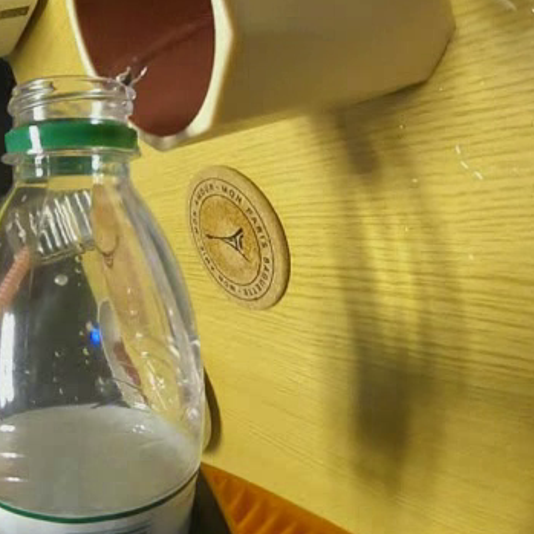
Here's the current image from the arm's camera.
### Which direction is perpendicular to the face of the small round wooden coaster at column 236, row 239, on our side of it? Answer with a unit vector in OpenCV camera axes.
(-0.72, 0.26, -0.64)

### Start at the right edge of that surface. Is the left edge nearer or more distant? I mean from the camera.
More distant.

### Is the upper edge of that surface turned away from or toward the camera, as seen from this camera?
Toward.

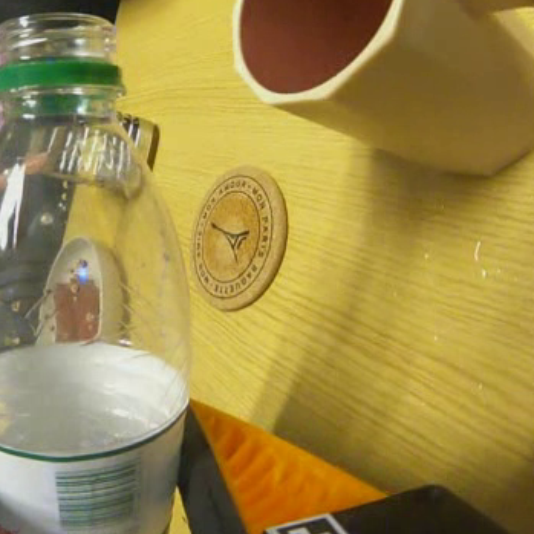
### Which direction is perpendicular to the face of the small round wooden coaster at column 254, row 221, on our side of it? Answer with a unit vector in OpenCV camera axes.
(-0.66, -0.17, -0.73)

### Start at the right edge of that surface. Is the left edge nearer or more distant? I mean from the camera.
More distant.

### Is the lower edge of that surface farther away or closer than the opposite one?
Closer.

